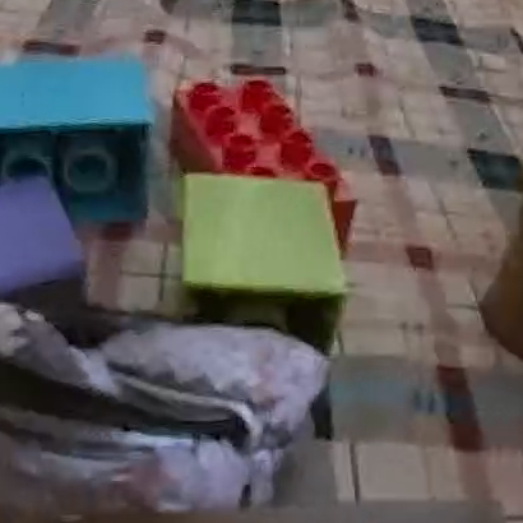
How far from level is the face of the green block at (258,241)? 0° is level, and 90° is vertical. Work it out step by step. Normal (right, down, forward): (0.15, -0.76, -0.64)
Up: (0.14, -0.77, -0.63)
Result: 1 deg
